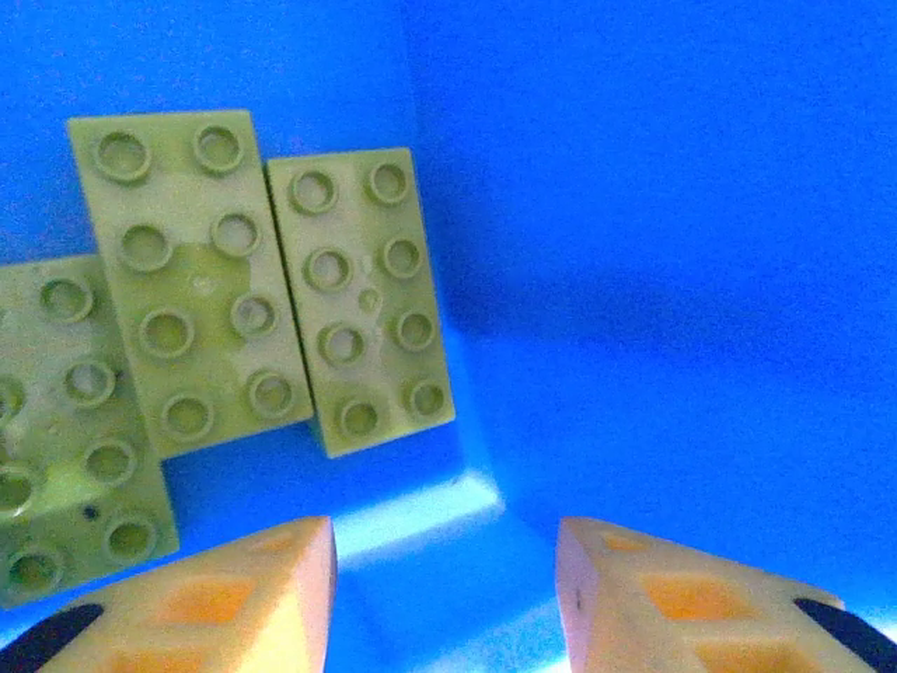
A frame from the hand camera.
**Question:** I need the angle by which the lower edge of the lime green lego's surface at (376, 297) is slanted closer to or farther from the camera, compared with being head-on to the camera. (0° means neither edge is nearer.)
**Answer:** Farther from the camera by 1 degree

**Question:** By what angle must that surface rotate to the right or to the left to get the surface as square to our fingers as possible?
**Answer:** Turn it to the left by 27 degrees

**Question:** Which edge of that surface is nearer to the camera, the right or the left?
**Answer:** The left edge

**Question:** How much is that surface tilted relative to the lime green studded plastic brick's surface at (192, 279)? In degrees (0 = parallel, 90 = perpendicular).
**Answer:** 1 degree

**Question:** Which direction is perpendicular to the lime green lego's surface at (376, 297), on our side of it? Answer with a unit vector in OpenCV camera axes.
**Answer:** (0.43, 0.07, -0.90)

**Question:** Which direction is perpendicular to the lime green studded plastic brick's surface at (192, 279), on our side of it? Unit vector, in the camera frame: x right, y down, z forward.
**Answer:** (0.42, 0.07, -0.90)

